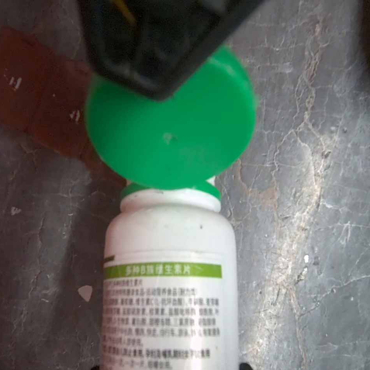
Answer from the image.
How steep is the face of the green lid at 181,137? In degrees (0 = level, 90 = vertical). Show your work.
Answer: Normal (right, down, forward): x=0.02, y=0.76, z=-0.65
Up: x=0.04, y=-0.09, z=-1.00
Result: 55°
